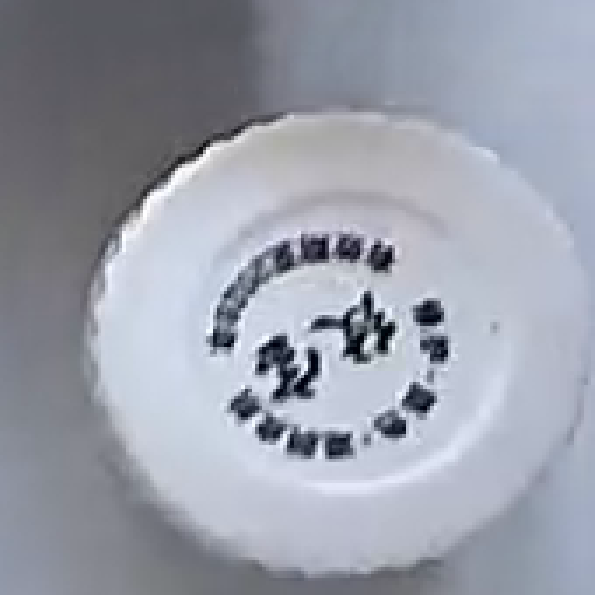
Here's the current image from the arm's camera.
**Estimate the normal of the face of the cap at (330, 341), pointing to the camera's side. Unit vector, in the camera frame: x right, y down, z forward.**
(0.12, -0.05, -0.99)

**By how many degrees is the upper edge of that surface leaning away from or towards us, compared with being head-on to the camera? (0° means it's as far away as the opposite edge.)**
2° away

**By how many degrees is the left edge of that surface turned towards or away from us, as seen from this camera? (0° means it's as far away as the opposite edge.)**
8° towards

